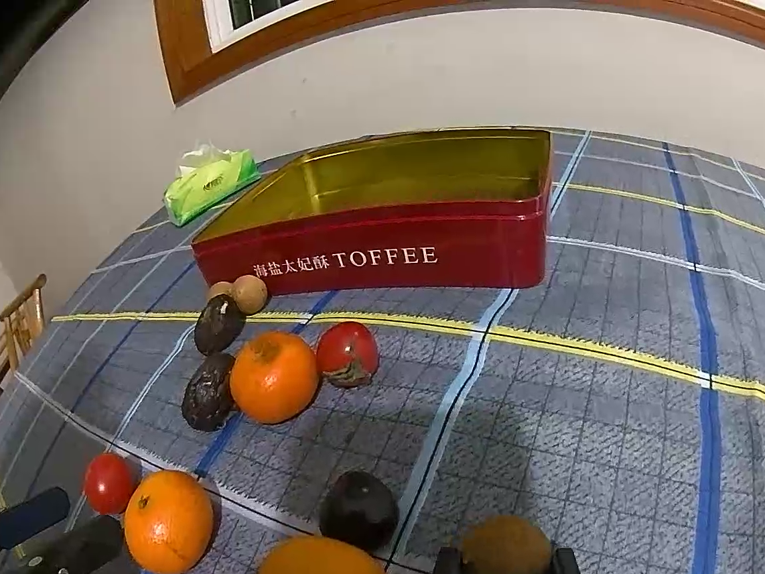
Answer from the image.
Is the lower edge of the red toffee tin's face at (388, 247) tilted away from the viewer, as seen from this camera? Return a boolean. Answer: True
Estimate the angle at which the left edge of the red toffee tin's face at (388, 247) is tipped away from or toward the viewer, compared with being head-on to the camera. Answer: 21° away
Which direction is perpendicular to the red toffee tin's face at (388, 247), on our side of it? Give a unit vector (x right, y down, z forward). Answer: x=-0.31, y=0.55, z=-0.78
